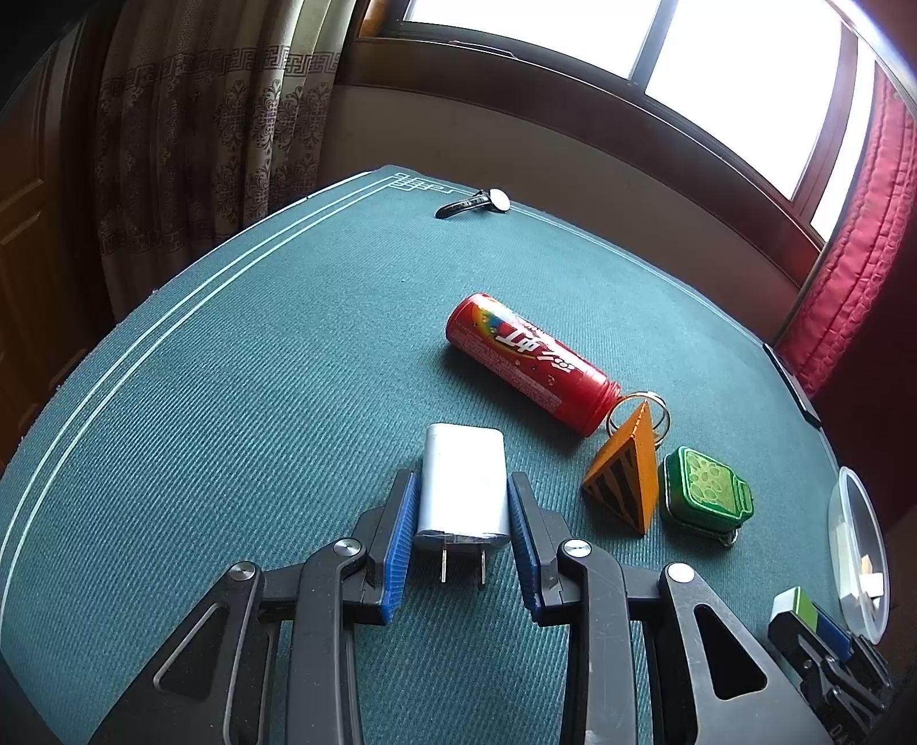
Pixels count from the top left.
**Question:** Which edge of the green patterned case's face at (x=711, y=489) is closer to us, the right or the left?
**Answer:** Left

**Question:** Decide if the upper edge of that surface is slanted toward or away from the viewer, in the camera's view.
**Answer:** Away

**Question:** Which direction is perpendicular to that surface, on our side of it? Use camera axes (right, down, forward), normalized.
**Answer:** [0.21, -0.71, -0.67]

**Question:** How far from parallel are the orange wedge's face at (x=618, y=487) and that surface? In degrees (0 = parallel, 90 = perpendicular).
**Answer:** 90°

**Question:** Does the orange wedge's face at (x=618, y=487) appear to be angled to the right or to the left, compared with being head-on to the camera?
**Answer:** Left

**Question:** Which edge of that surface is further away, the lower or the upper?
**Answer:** Lower

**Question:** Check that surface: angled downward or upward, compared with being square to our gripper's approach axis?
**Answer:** Down

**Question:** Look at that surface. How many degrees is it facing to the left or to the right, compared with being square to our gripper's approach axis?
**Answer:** Left by 39°

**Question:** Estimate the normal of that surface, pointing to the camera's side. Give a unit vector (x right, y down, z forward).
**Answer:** [-0.60, 0.44, -0.67]

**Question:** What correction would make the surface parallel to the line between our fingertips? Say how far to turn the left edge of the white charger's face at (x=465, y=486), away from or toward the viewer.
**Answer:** Turn it away from the viewer by 5°

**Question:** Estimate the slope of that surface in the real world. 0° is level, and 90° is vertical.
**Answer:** 10°

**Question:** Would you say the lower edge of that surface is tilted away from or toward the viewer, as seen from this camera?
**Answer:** Toward

